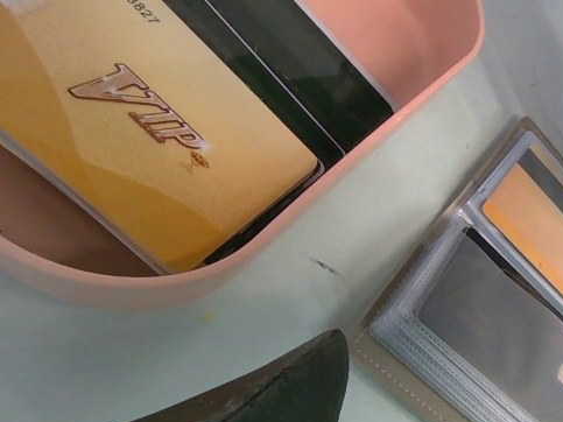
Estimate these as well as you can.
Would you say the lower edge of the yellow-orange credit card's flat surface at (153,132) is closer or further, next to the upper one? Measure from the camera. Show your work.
Normal (right, down, forward): (0.20, -0.33, -0.92)
Result: Closer.
